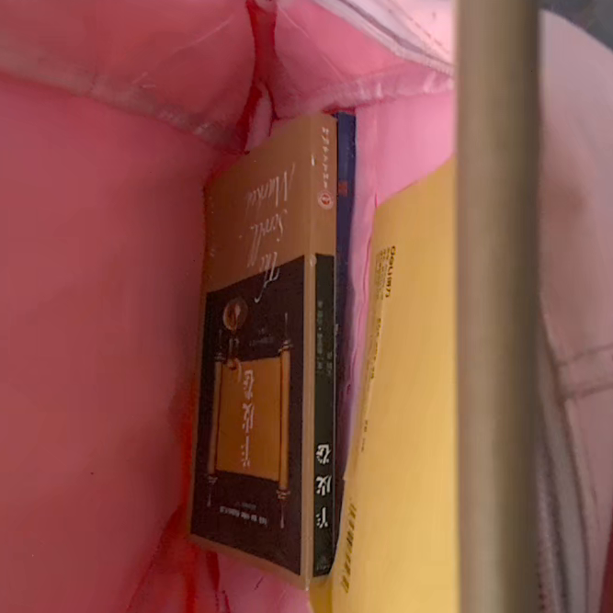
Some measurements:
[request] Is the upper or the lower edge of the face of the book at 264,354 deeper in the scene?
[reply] upper
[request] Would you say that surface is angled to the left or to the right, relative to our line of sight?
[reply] left
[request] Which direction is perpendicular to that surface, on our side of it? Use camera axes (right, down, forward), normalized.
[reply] (-0.87, -0.12, -0.48)
